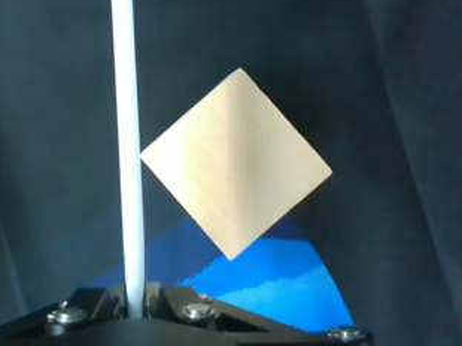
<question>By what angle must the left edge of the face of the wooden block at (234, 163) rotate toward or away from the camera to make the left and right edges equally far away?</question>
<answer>Turn it away from the camera by 5°.</answer>
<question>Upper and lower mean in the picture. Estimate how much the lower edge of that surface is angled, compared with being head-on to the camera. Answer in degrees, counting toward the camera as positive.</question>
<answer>-3</answer>
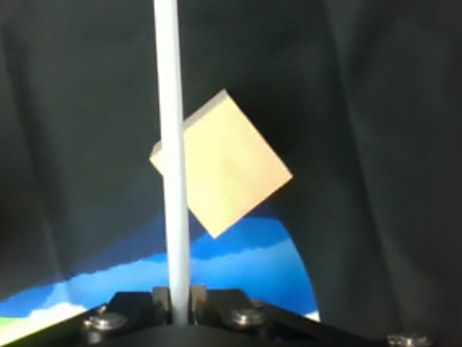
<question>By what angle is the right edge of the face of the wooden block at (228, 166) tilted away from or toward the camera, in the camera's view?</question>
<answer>Away from the camera by 3°.</answer>
